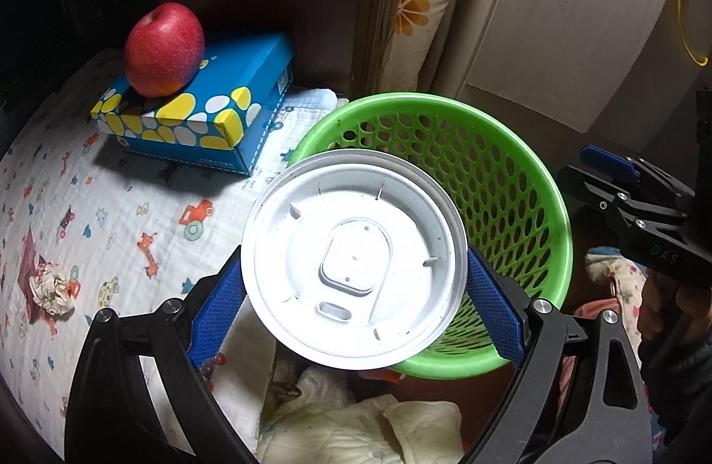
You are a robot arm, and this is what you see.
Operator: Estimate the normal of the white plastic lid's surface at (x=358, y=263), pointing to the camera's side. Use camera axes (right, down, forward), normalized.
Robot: (0.05, -0.30, -0.95)
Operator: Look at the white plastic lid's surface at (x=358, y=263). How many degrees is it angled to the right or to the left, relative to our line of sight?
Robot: 3 deg right
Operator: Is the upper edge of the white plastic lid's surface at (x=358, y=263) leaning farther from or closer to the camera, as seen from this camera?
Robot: farther
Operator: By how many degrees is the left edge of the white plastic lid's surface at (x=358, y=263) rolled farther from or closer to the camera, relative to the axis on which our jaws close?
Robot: 2 deg closer
